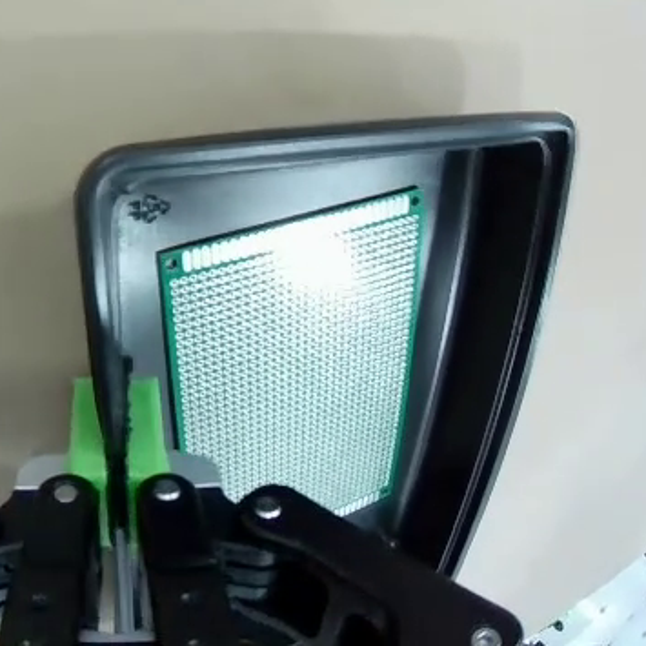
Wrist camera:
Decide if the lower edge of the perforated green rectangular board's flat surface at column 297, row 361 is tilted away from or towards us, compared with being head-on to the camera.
Away.
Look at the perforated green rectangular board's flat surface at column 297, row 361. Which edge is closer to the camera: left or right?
Left.
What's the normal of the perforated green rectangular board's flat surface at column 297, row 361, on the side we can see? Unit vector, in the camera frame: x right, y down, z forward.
x=0.52, y=0.45, z=-0.73
